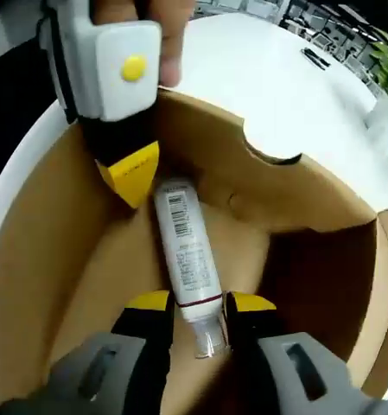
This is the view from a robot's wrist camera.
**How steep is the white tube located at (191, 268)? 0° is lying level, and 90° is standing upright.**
1°

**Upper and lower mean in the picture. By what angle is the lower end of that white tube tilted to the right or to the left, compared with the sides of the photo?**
14° right

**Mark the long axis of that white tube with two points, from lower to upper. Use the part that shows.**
(215, 355) and (170, 179)

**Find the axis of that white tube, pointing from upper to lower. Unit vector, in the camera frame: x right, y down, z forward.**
x=0.24, y=0.92, z=-0.32

